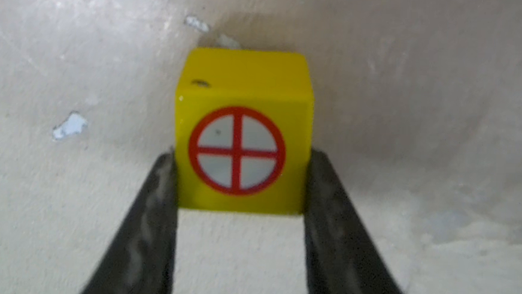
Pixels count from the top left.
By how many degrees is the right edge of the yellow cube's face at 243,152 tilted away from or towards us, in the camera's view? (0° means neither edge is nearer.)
towards by 2 degrees
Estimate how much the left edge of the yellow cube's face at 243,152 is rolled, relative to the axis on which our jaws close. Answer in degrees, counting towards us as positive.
-3
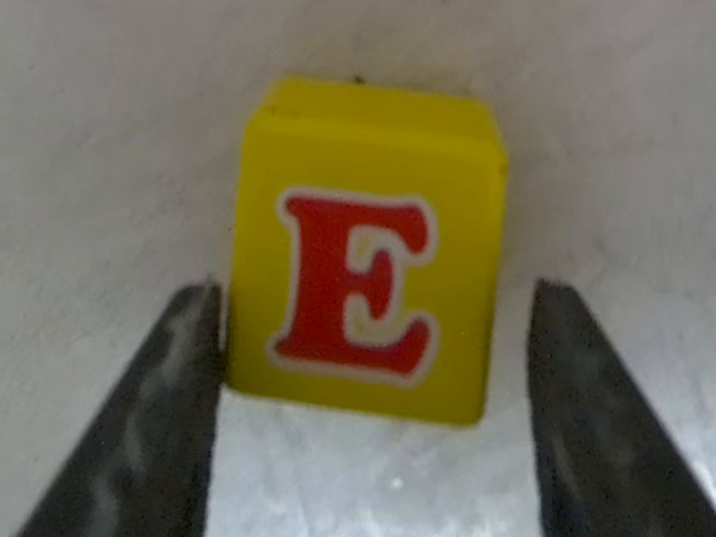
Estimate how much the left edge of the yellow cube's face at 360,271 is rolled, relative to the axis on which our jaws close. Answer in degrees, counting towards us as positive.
-3
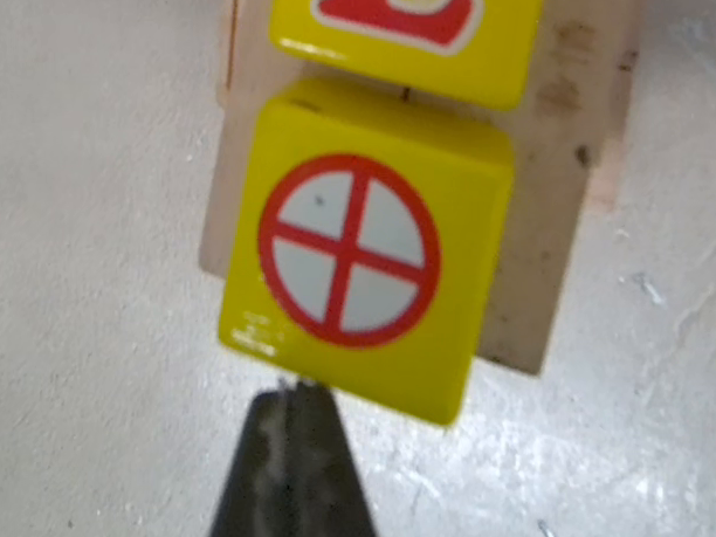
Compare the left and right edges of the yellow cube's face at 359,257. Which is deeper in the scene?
left
